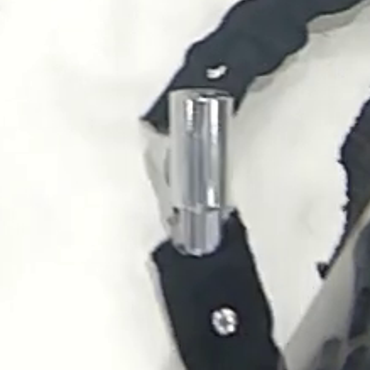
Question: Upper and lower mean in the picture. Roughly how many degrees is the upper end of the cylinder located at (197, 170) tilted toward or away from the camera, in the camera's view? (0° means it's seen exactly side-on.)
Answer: toward by 4 deg

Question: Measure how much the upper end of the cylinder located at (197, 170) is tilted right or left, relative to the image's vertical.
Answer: right by 1 deg

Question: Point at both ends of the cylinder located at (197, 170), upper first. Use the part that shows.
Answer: (198, 90) and (195, 253)

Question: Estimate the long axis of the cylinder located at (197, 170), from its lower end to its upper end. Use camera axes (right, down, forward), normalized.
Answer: x=0.05, y=-0.99, z=-0.09

